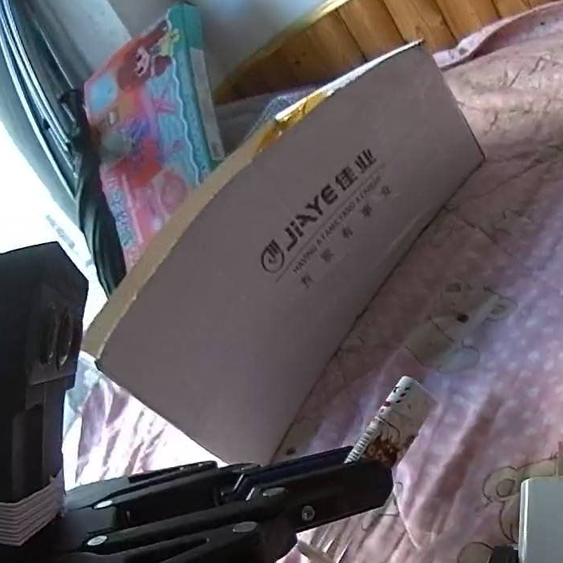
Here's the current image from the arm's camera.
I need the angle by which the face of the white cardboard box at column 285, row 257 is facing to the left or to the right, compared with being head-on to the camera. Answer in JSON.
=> {"direction": "right", "degrees": 28}
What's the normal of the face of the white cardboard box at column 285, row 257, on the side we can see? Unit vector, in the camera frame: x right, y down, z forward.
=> [0.47, -0.05, -0.88]
